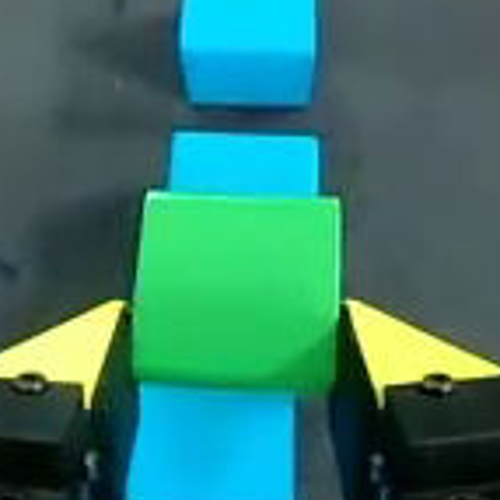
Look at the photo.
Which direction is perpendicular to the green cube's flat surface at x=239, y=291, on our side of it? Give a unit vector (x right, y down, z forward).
x=0.01, y=-0.29, z=-0.96

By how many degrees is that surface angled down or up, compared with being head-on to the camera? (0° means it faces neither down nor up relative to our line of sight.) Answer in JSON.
{"direction": "up", "degrees": 14}

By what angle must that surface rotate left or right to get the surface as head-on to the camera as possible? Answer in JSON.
{"turn": "none", "degrees": 0}

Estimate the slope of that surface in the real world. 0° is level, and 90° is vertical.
3 degrees

